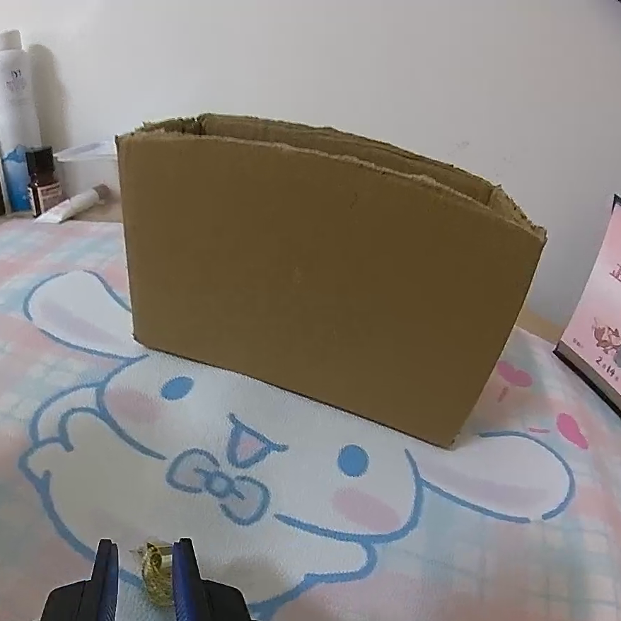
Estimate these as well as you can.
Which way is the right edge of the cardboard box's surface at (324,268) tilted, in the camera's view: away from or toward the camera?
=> toward the camera
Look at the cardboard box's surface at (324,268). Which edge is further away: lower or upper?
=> the lower edge
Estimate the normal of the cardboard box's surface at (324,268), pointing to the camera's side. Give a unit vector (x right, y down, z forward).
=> x=-0.21, y=0.47, z=-0.86
